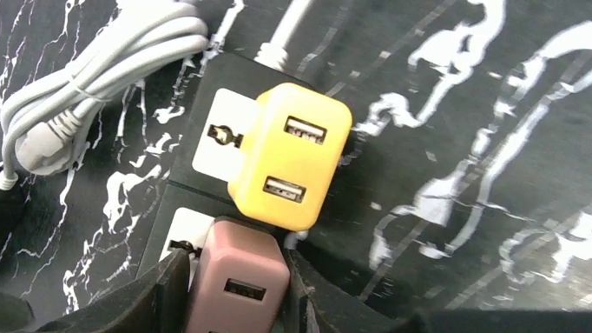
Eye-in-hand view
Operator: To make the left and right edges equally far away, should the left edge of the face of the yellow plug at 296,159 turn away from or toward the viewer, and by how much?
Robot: turn it 8 degrees away from the viewer
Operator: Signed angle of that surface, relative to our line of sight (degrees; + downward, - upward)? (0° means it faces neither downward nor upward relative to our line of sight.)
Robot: 6
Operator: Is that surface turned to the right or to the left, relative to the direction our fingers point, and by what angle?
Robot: 0 degrees
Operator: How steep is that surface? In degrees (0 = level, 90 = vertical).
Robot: 37 degrees
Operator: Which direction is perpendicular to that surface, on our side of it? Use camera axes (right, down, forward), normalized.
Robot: x=0.13, y=0.12, z=-0.98
